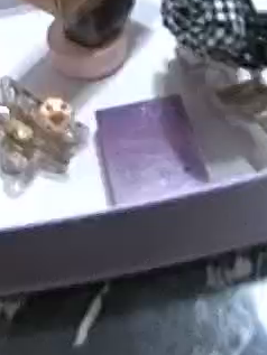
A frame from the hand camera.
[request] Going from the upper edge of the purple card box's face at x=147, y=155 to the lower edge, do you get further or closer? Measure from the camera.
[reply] Closer
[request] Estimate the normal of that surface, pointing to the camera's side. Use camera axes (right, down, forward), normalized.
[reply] [-0.11, -0.58, -0.81]
